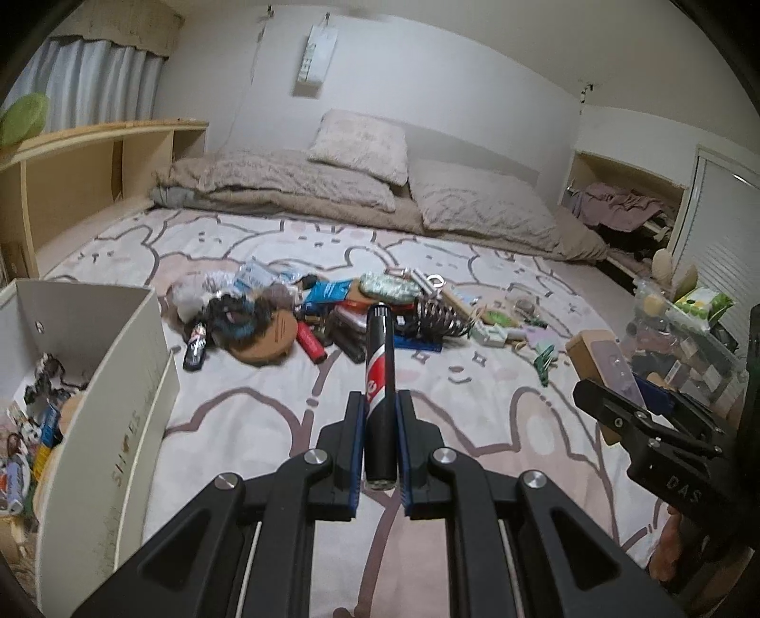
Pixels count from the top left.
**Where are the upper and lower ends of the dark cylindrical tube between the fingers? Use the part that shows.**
(379, 303) and (381, 489)

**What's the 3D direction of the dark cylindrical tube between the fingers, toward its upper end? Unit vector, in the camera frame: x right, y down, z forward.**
x=-0.01, y=-0.78, z=0.63

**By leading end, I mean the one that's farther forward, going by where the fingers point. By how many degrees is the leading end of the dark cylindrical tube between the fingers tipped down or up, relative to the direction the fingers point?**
39° up

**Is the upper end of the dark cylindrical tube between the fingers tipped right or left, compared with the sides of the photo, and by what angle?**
0°

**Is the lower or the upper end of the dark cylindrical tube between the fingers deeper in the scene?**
the upper end

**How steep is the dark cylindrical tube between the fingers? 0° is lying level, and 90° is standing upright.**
20°

